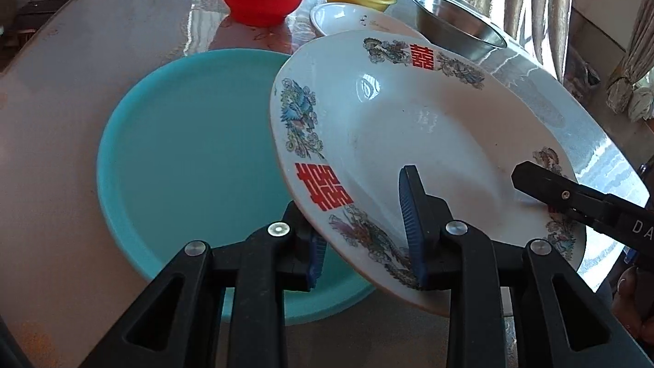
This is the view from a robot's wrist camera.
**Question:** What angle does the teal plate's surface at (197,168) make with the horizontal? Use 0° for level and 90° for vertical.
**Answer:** 3 degrees

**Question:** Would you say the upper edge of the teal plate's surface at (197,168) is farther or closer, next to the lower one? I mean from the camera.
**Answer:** Farther

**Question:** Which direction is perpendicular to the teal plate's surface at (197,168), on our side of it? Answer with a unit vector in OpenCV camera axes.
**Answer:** (0.28, -0.52, -0.80)

